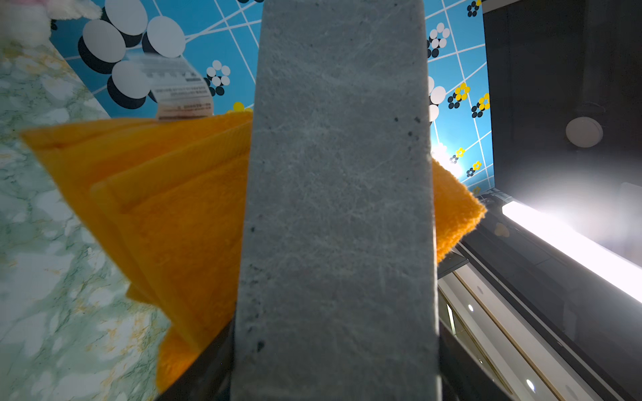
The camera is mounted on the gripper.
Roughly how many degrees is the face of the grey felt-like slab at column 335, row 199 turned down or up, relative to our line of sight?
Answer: up by 6°
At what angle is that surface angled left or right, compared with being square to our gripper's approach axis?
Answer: left by 1°
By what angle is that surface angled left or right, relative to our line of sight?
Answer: 0°
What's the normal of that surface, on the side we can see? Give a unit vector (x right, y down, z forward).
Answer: [-0.06, -0.10, -0.99]
